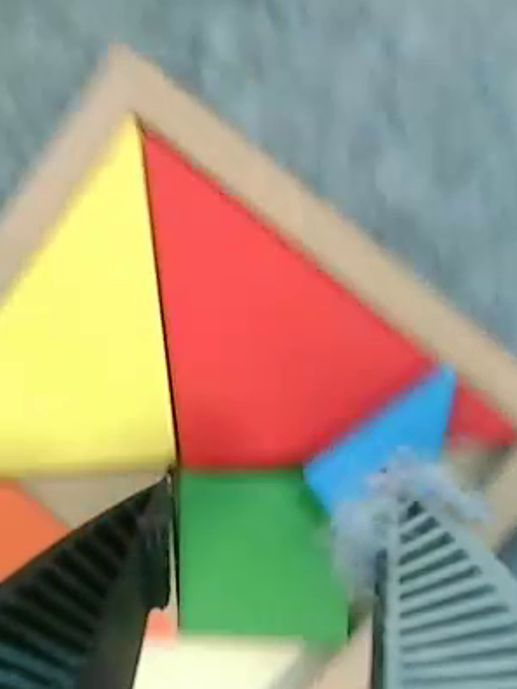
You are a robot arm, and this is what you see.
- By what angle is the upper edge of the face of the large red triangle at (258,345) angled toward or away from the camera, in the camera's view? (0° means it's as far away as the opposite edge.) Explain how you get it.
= Normal (right, down, forward): (-0.04, 0.05, -1.00)
Result: 3 degrees toward
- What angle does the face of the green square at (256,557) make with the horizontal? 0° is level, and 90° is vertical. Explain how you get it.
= Normal (right, down, forward): (-0.04, 0.05, -1.00)
Up: (-0.04, 0.05, -1.00)
Result: 0 degrees
